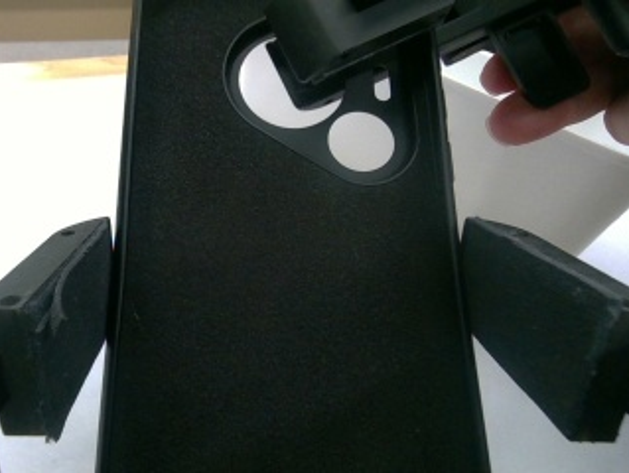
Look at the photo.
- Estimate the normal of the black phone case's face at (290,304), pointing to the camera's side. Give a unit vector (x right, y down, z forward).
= x=0.17, y=-0.37, z=-0.91
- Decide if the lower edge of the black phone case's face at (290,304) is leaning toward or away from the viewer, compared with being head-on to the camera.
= toward
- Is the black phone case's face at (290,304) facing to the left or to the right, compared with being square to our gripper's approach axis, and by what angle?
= 1 degree right
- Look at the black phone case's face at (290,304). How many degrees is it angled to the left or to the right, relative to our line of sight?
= 7 degrees right
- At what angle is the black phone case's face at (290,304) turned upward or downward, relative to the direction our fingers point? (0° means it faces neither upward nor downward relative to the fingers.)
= 39 degrees up
